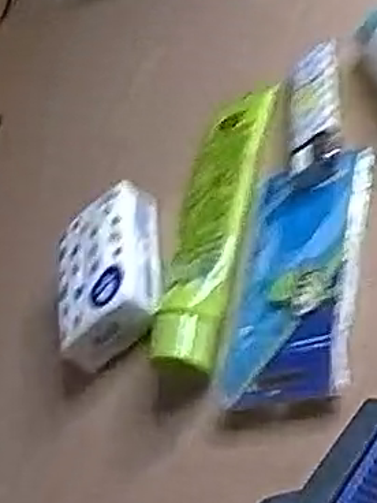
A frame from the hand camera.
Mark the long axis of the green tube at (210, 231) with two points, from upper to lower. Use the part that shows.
(253, 78) and (177, 387)
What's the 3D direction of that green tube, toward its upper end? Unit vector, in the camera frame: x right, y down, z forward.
(0.22, -0.80, 0.56)
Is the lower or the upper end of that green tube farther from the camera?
Upper.
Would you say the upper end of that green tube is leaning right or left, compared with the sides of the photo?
Right.
